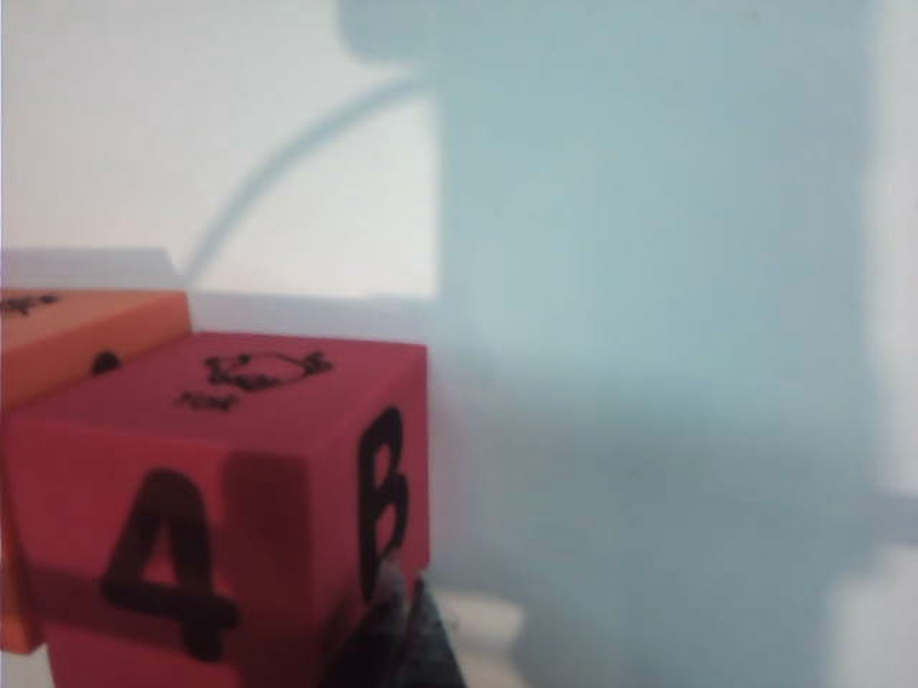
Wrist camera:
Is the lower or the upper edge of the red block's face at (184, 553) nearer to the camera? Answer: The upper edge
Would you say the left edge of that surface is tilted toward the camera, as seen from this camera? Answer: No
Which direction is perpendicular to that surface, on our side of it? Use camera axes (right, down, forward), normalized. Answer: [-0.23, 0.25, -0.94]
